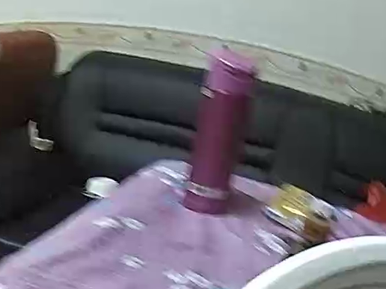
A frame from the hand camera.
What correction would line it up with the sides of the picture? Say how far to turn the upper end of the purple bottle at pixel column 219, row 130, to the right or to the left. Turn it 12° to the left.
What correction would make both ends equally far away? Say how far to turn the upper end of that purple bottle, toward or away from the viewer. Turn it 11° away from the viewer.
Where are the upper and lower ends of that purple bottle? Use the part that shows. column 235, row 49 and column 202, row 212
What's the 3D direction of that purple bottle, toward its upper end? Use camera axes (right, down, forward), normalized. [0.18, -0.96, -0.23]
